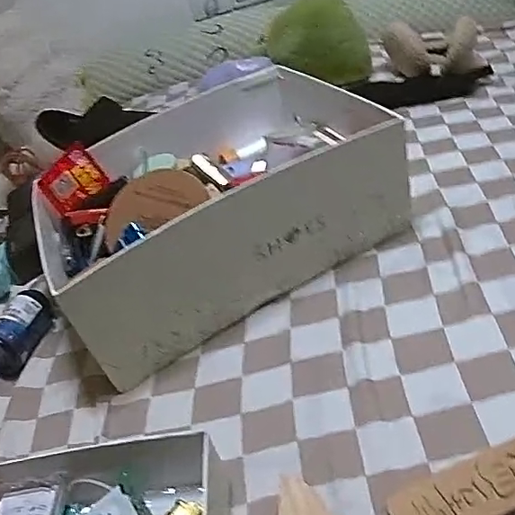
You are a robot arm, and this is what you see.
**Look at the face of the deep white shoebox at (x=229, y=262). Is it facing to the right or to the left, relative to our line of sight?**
right

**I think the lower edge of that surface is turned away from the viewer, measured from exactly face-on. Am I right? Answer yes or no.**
yes

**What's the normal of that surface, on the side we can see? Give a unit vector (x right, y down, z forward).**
[0.41, 0.43, -0.81]

